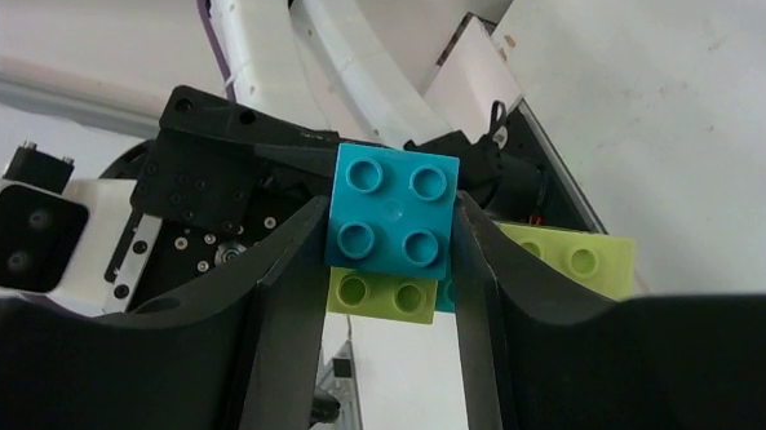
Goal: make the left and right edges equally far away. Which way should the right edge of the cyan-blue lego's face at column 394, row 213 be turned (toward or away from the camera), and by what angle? Turn it toward the camera by 2°
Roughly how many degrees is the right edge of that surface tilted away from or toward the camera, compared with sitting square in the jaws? Away from the camera by 5°
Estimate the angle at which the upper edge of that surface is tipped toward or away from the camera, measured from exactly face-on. Away from the camera by 3°
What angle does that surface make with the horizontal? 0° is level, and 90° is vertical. 67°
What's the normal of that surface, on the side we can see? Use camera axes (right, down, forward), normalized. [0.02, -0.04, -1.00]
